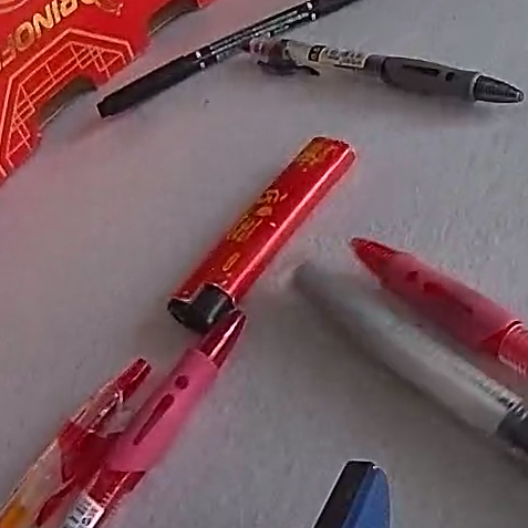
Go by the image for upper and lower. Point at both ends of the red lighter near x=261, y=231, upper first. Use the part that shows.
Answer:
x=343, y=140 and x=183, y=326
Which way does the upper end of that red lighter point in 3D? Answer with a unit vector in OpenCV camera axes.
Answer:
(0.59, -0.70, 0.41)
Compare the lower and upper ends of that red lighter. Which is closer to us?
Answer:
the lower end
